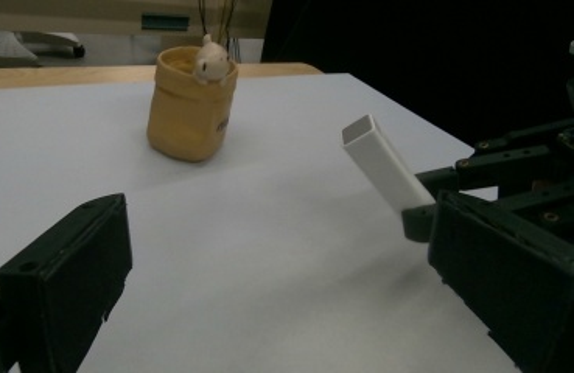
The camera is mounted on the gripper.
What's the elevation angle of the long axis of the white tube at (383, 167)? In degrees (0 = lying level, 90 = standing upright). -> 36°
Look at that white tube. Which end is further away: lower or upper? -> the lower end
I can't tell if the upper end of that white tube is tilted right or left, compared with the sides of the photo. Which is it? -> left
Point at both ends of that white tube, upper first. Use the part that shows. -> (352, 124) and (416, 212)
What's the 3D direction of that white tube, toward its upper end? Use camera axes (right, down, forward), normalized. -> (-0.60, -0.65, -0.48)
